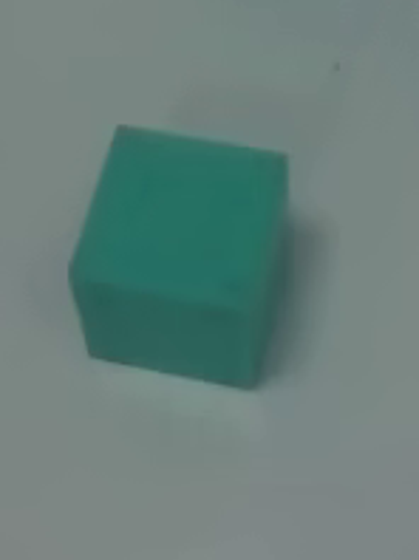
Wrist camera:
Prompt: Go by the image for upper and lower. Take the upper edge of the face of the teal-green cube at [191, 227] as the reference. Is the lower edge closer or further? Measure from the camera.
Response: Closer

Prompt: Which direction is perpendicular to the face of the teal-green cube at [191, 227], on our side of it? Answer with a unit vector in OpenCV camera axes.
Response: x=-0.05, y=-0.46, z=-0.89

